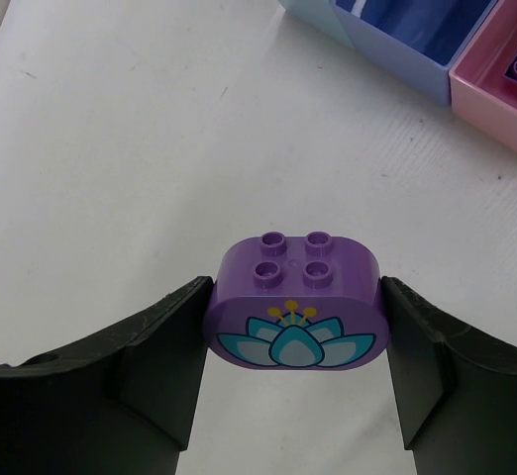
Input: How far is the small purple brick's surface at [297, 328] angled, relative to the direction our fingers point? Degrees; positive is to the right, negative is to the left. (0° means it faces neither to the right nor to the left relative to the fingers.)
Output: -2
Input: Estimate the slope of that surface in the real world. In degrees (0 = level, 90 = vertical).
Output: 37 deg
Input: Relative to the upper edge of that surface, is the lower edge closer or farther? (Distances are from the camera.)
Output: farther
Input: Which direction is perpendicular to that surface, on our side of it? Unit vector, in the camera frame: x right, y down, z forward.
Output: (-0.14, 0.57, -0.81)
